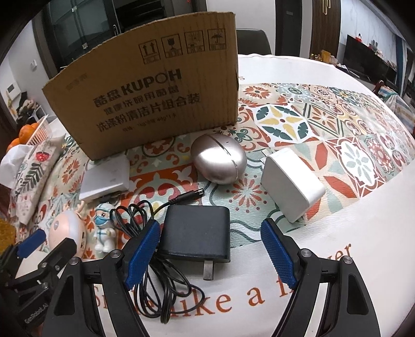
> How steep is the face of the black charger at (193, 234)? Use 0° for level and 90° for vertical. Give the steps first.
Normal (right, down, forward): x=-0.12, y=-0.66, z=-0.74
Up: x=-0.12, y=-0.60, z=-0.79
Result: 4 degrees
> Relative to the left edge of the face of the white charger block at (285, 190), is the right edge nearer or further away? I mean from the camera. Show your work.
Normal (right, down, forward): x=-0.89, y=0.42, z=-0.19
Result: nearer
